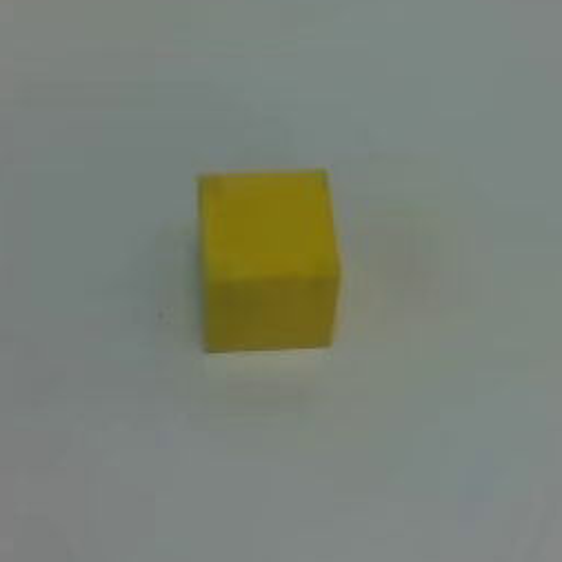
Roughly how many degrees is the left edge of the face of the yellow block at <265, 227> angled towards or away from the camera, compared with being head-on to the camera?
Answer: 1° towards
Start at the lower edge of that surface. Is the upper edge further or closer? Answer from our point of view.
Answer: further
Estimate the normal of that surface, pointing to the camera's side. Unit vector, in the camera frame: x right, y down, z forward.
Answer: (0.03, -0.57, -0.82)
